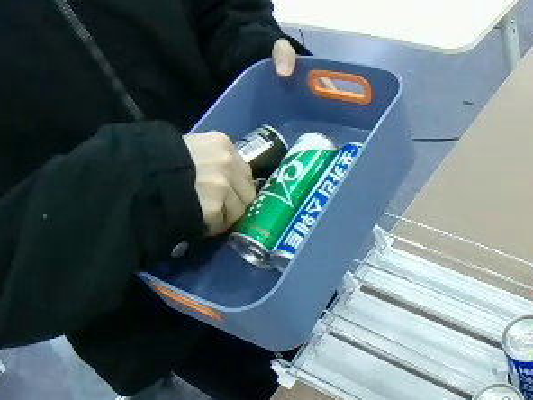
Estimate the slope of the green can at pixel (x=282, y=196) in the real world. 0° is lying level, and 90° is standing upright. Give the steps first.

Ends: lower (x=242, y=258); upper (x=324, y=135)
Axis, upper to lower (right, down, forward): (-0.52, 0.76, -0.39)
Up: (-0.38, -0.65, -0.66)
Result: 2 deg

